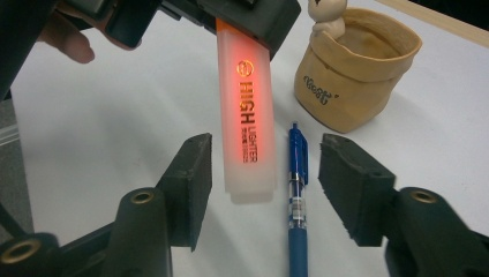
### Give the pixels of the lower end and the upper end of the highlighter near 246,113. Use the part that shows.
254,202 and 238,18

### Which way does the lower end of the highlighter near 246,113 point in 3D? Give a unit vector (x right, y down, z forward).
(0.09, 0.99, 0.14)

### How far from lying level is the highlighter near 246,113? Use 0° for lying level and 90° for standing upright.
46 degrees

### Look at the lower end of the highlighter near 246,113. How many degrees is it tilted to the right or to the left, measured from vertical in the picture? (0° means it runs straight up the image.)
right by 5 degrees

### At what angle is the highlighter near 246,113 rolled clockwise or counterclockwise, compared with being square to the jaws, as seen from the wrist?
CCW by 6 degrees

